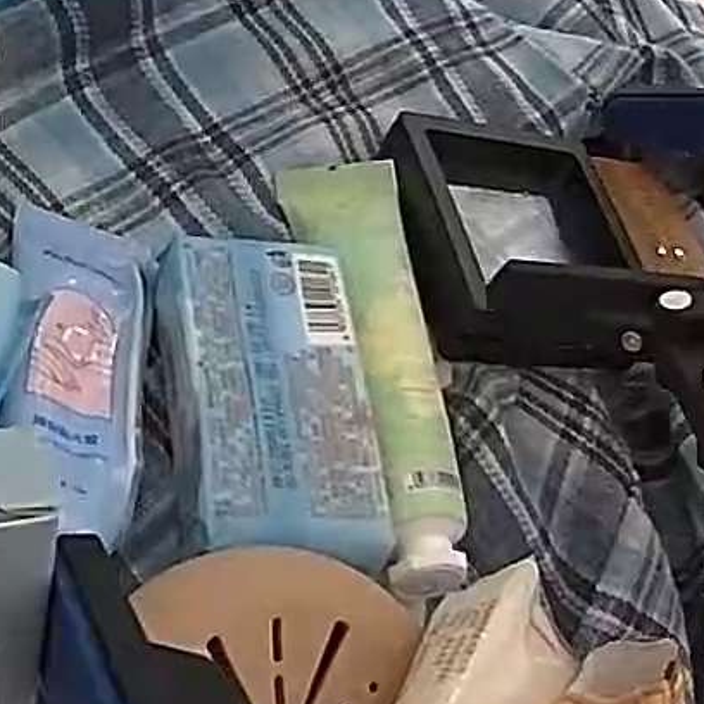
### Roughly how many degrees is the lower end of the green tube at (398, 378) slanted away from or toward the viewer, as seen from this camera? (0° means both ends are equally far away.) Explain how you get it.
Ends: lower (442, 605); upper (337, 155)
Axis, upper to lower (right, down, forward): x=0.18, y=0.78, z=-0.60
Result: 37 degrees toward

